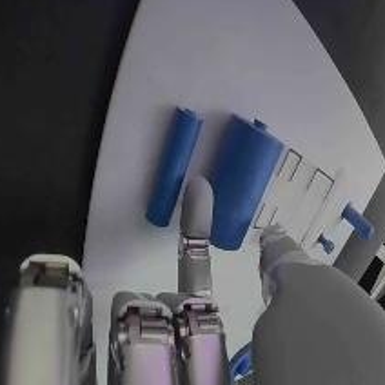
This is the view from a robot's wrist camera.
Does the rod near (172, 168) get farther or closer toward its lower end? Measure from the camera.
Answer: farther
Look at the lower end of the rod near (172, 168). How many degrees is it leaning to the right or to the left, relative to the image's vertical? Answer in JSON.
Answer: {"direction": "left", "degrees": 17}
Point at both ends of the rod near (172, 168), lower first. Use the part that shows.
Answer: (155, 225) and (190, 110)
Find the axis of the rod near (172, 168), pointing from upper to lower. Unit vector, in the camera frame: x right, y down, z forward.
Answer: x=-0.36, y=0.87, z=0.33
